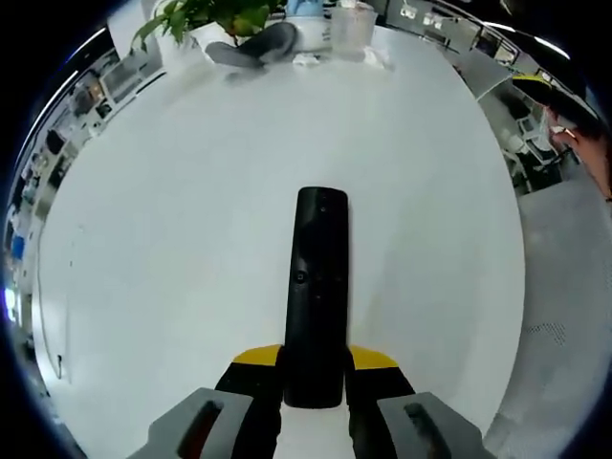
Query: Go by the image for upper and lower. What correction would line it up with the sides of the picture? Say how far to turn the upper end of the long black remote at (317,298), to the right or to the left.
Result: Turn it 4 degrees left
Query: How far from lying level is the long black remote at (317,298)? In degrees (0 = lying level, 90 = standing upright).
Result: 1 degree
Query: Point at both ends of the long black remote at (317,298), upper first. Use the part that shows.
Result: (325,187) and (309,408)
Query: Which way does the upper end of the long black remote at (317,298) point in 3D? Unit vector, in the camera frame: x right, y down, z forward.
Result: [0.09, -0.92, 0.37]
